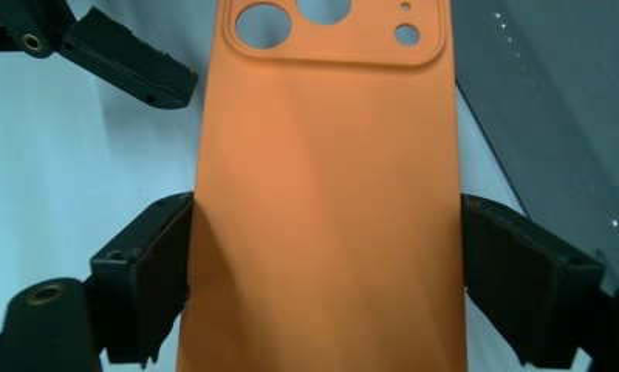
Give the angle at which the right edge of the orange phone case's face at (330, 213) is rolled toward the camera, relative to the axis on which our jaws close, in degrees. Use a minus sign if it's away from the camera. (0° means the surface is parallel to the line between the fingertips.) 1
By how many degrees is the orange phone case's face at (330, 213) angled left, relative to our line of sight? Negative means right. -6
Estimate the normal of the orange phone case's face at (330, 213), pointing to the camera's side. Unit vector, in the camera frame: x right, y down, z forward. (0.04, -0.17, -0.98)
